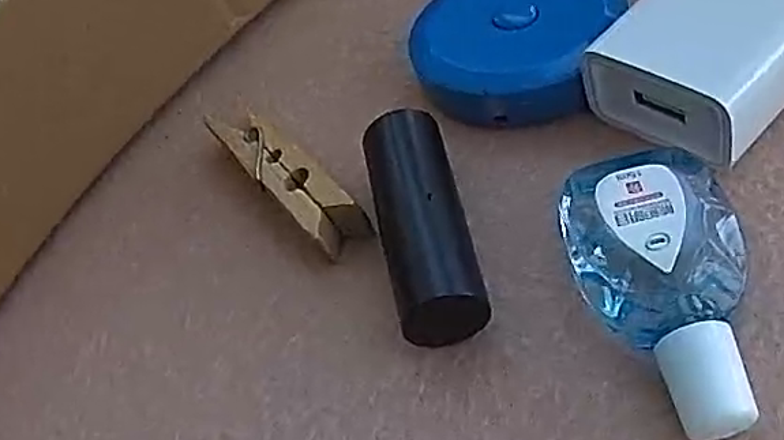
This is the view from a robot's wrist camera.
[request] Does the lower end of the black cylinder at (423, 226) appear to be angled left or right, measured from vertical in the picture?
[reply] Right.
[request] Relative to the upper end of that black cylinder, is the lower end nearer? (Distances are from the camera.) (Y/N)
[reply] Y
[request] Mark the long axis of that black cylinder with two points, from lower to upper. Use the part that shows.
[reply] (449, 344) and (398, 109)
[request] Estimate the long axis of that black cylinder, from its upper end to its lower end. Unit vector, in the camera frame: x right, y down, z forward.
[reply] [0.16, 0.76, -0.63]
